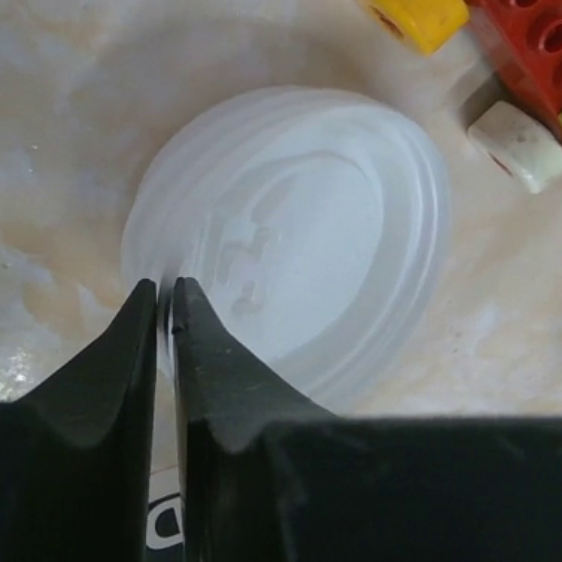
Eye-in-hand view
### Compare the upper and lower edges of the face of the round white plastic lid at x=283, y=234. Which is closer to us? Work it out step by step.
Normal (right, down, forward): x=0.44, y=0.53, z=-0.73
Result: Upper

